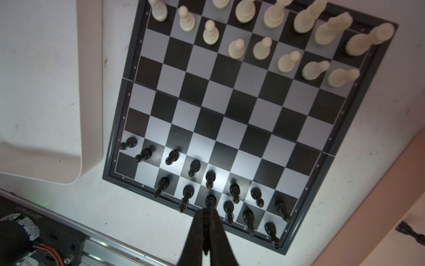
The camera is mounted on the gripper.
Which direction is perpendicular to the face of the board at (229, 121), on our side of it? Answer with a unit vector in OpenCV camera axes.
(-0.07, 0.16, -0.99)

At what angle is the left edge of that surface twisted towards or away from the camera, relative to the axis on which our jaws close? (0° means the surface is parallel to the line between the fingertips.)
Away by 7 deg.

